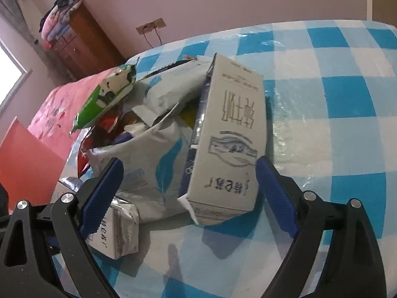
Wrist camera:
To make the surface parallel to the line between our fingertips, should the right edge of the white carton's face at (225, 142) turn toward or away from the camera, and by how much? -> Turn it toward the camera by 17 degrees.
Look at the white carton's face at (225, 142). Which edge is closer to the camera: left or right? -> Left.
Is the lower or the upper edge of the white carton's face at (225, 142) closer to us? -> Lower.
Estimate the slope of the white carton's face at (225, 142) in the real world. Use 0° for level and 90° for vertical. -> 45 degrees.
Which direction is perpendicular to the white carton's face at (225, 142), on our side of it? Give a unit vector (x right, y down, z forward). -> (0.34, -0.29, -0.89)
